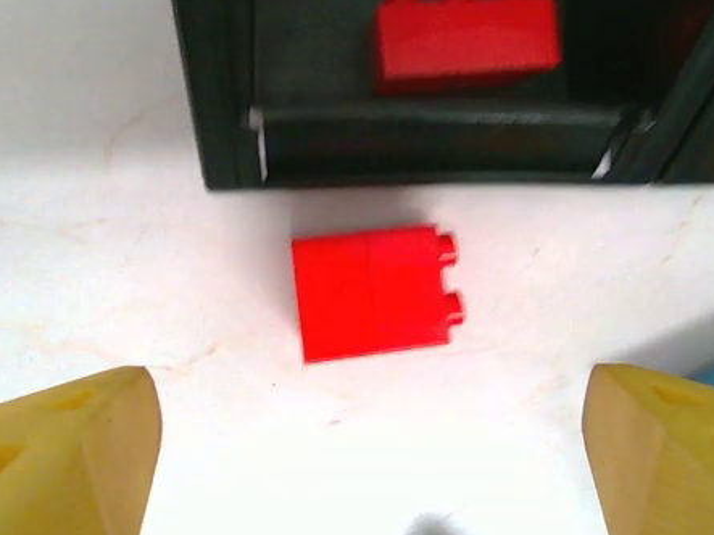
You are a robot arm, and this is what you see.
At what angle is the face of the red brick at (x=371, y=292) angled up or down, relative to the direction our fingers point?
30° up
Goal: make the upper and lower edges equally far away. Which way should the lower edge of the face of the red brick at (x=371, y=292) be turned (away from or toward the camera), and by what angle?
Turn it 7° toward the camera
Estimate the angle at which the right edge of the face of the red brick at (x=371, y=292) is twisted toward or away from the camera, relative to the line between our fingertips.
7° away
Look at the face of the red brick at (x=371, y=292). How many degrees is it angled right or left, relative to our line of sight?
7° right
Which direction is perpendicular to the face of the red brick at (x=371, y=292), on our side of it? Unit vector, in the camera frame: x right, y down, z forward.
[0.10, 0.09, -0.99]
